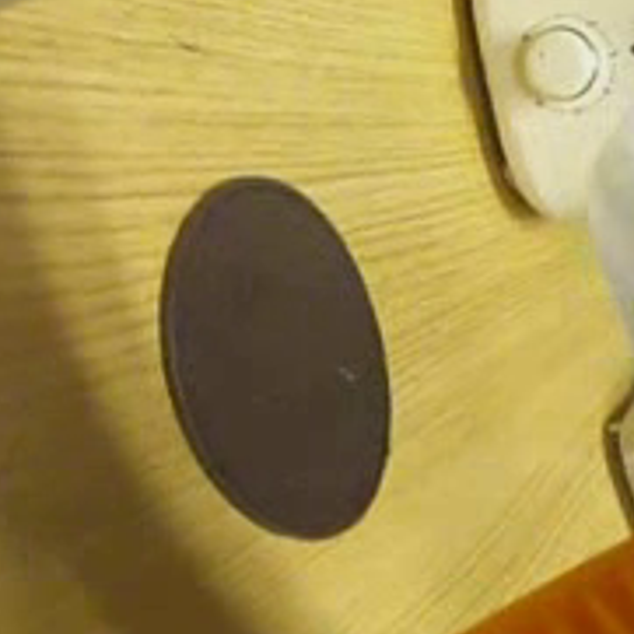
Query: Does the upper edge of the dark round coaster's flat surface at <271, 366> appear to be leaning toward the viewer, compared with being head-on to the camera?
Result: no
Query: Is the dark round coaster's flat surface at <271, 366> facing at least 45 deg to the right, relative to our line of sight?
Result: yes
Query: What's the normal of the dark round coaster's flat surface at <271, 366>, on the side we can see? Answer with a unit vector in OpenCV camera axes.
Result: [0.85, -0.12, -0.52]
